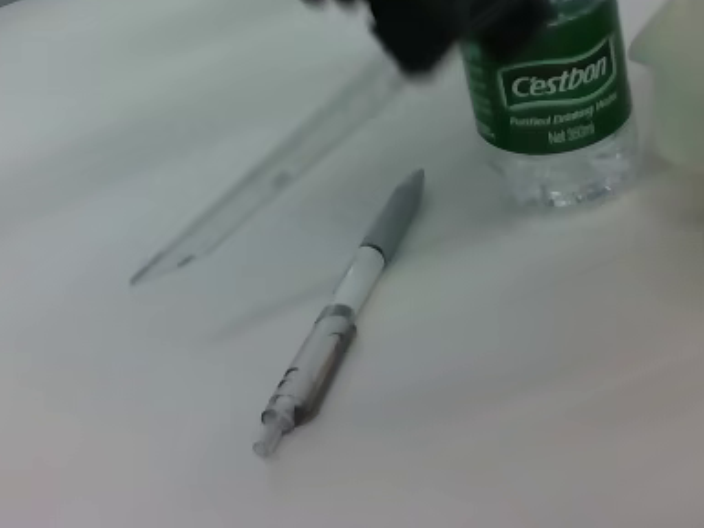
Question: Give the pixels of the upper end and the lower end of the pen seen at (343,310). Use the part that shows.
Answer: (420,170) and (263,457)

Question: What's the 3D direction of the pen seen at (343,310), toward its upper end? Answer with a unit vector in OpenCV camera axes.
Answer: [0.38, -0.66, 0.65]

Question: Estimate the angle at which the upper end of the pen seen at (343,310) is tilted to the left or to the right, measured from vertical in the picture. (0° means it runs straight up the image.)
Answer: to the right by 29 deg

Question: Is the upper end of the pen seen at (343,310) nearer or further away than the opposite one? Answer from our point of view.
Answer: further away

